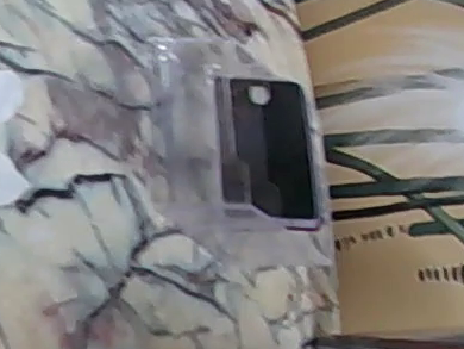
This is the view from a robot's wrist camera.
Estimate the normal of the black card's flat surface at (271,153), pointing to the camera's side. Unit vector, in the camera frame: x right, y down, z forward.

x=0.23, y=-0.39, z=-0.89

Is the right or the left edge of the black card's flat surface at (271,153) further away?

the right edge

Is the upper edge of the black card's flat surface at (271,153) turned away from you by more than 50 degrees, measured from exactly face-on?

no

